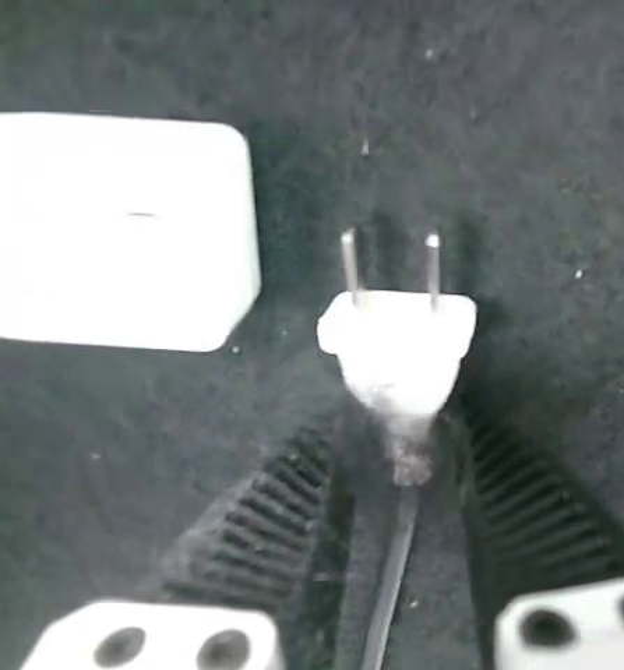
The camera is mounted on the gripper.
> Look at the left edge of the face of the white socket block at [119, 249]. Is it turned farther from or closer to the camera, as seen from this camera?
Farther.
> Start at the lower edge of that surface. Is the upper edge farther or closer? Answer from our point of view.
Closer.
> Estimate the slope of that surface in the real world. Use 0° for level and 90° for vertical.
5°.
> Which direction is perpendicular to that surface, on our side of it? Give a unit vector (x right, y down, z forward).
x=-0.21, y=0.42, z=-0.88
